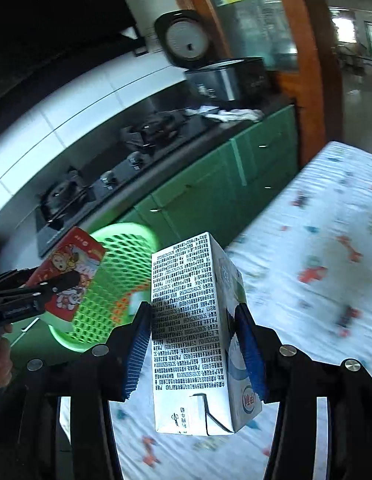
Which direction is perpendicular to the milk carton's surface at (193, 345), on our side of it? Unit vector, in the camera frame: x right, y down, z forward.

x=-0.51, y=-0.50, z=-0.70

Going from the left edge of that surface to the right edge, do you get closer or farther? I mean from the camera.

Closer.

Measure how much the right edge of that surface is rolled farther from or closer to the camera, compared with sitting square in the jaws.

30° closer.

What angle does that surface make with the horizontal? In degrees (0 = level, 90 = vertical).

11°.

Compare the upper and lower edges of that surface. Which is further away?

Upper.

